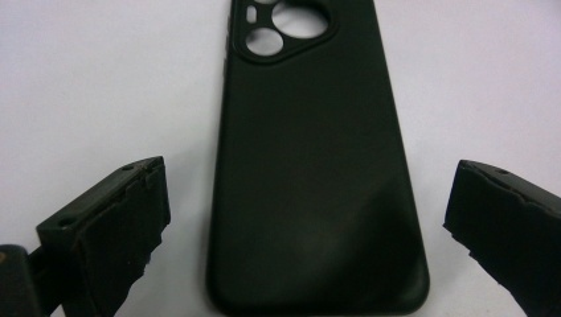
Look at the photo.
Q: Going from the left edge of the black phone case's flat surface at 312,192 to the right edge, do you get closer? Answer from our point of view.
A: No.
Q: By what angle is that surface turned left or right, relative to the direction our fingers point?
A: 6° right.
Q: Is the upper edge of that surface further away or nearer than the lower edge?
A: Further away.
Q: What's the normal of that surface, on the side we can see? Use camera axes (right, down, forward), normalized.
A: (0.08, -0.39, -0.92)
